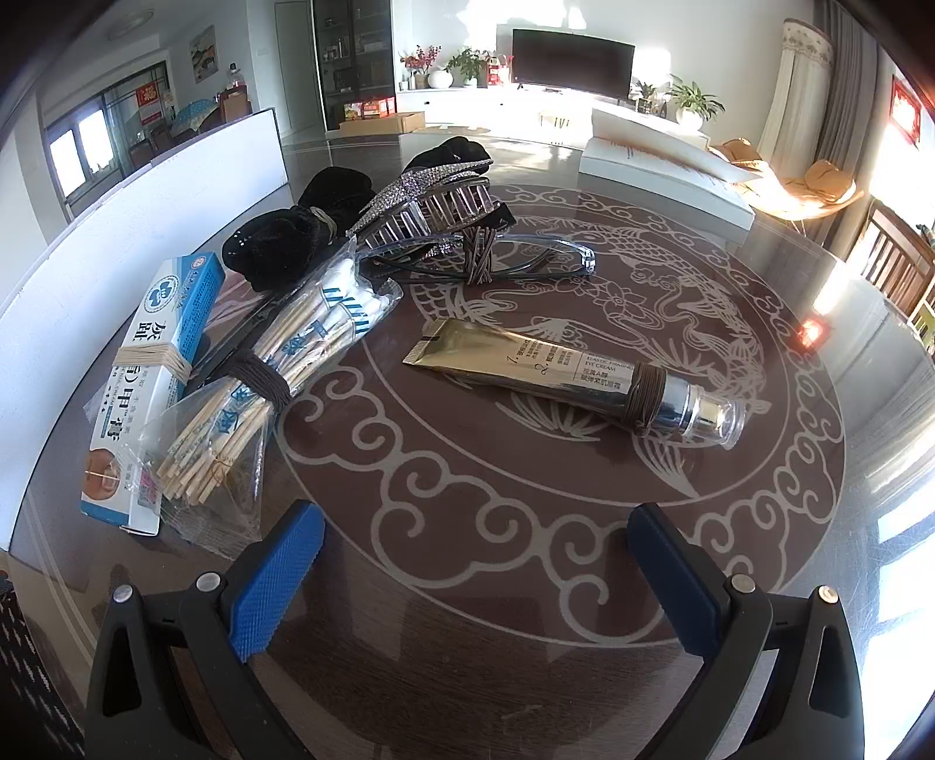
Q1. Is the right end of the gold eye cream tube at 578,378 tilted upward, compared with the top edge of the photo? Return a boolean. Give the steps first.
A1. Ends: right 742,430; left 409,334
Result: False

